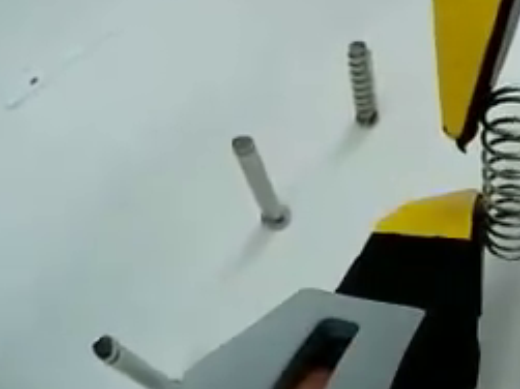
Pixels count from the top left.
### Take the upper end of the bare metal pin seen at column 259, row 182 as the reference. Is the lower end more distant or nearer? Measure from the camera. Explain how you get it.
Ends: lower column 281, row 228; upper column 239, row 135
Axis, upper to lower (right, down, forward): [0.28, 0.63, 0.72]
Result: more distant

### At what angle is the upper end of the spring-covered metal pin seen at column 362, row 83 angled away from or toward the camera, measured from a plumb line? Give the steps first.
Ends: upper column 357, row 42; lower column 368, row 125
Axis, lower to upper (right, down, forward): [-0.27, -0.66, -0.70]
Up: [-0.30, -0.64, -0.71]
Result: 2° away

